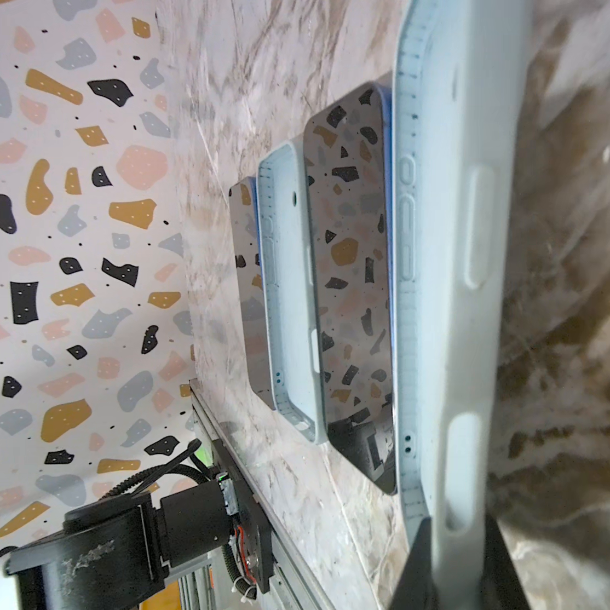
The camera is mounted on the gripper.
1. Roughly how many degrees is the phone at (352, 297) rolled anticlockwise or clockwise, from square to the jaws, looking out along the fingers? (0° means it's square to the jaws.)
0°
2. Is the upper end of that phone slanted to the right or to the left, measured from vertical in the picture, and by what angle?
to the left by 3°
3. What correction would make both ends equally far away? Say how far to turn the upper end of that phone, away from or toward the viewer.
turn it away from the viewer by 7°
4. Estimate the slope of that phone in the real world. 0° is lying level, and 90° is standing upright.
1°
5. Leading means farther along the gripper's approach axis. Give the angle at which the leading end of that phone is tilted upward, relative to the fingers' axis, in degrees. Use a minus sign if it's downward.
73
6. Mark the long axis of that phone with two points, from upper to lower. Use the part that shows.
(341, 79) and (362, 497)
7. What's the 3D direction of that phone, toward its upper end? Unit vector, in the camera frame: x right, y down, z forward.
x=-0.06, y=-0.99, z=-0.12
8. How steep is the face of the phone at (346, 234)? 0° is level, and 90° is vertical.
5°
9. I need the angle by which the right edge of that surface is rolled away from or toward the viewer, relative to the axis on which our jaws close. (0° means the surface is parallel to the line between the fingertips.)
toward the viewer by 43°
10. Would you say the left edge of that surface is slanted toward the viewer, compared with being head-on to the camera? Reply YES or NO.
NO
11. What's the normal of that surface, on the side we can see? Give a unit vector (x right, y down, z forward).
x=-0.90, y=0.13, z=-0.41
